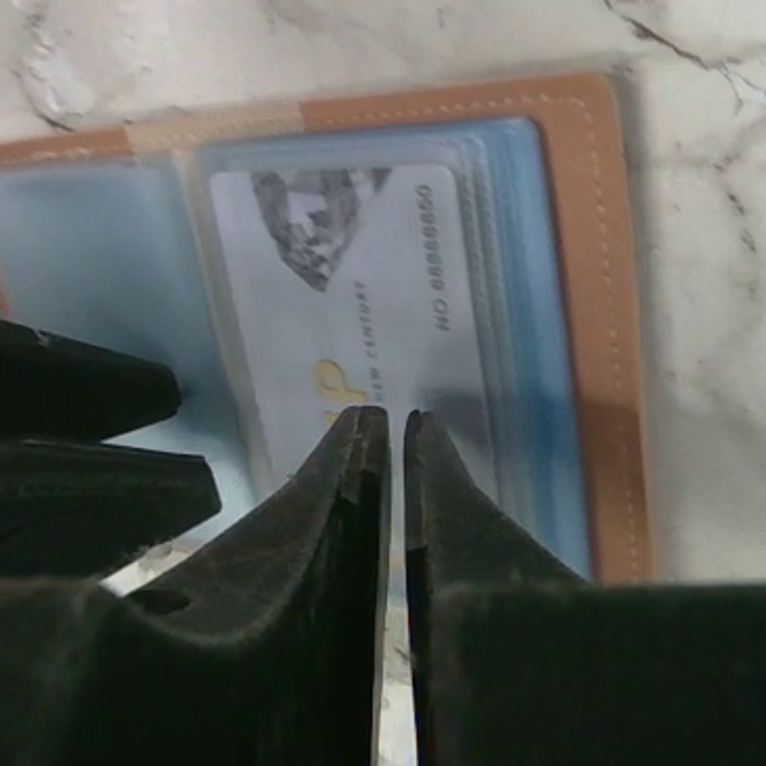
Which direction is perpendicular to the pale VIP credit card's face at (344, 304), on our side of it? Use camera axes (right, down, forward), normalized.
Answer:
(-0.50, 0.36, -0.79)
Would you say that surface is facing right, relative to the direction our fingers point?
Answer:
No
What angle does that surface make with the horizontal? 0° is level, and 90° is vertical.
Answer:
2°
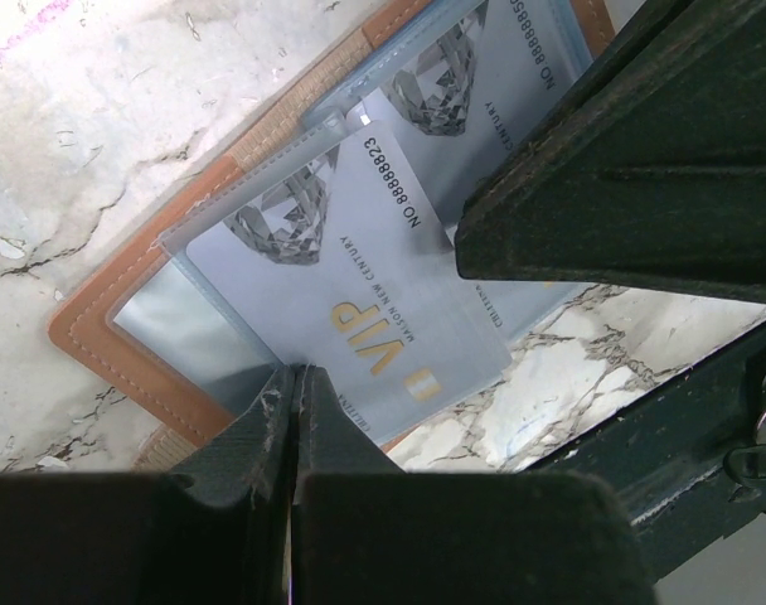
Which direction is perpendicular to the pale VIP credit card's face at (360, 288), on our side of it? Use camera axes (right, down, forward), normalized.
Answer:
(0.31, 0.42, -0.85)
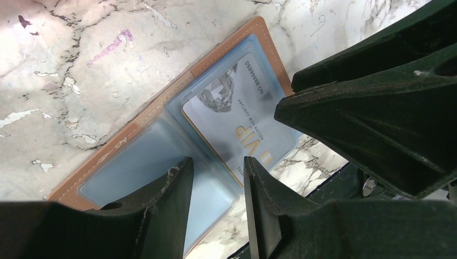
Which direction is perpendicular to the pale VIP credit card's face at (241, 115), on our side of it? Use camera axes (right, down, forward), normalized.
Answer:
(0.46, 0.28, -0.84)
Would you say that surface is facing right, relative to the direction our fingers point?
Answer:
Yes
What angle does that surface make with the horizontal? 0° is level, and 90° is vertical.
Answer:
4°
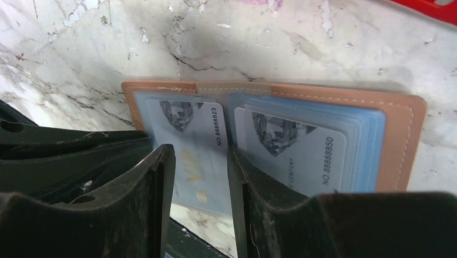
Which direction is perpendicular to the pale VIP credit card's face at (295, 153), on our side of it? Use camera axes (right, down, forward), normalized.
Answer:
(-0.53, 0.48, -0.70)
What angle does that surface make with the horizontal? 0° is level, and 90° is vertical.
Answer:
9°
